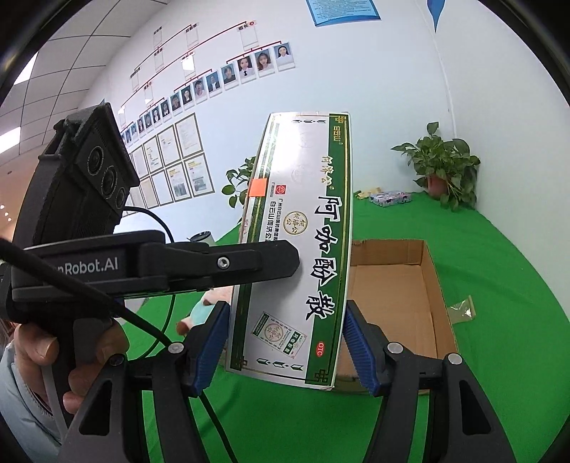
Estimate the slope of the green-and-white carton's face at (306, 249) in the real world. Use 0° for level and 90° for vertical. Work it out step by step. Normal (right, down, forward): x=-0.20, y=-0.31, z=-0.93
Up: x=-0.19, y=-0.91, z=-0.37
Result: 49°.
